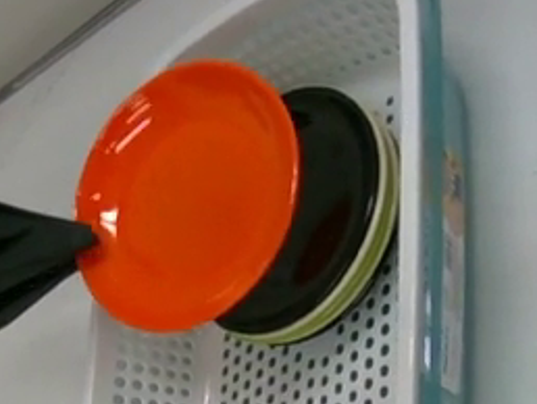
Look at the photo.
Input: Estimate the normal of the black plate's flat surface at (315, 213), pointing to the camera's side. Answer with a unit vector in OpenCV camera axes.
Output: [-0.67, -0.34, -0.66]
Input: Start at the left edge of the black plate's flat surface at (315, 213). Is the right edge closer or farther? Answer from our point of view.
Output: Closer.
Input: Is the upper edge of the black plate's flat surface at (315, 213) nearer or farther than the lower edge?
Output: Farther.
